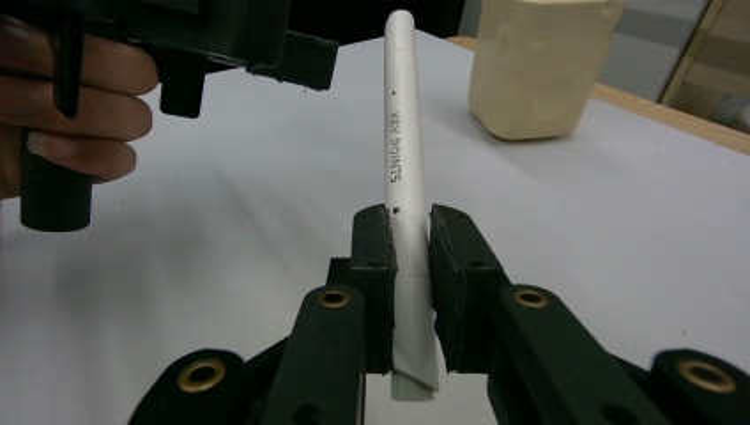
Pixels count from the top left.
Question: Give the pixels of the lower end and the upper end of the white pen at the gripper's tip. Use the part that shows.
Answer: [418, 399] and [396, 11]

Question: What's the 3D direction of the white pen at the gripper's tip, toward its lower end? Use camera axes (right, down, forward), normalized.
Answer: [0.00, 0.86, -0.52]

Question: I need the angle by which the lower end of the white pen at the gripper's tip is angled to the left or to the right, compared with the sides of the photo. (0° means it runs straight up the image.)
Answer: 3° to the right.

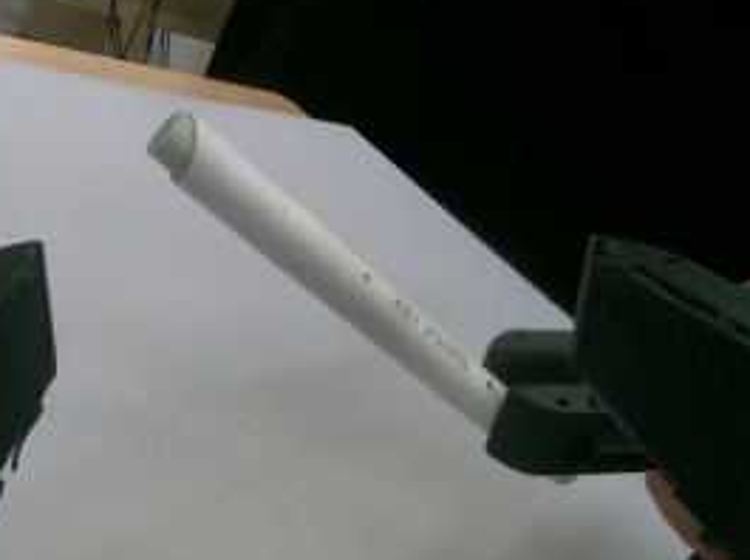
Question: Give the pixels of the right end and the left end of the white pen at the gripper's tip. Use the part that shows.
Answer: [502, 415] and [159, 128]

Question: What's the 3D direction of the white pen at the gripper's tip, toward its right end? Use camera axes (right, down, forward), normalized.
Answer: [0.63, 0.55, 0.55]

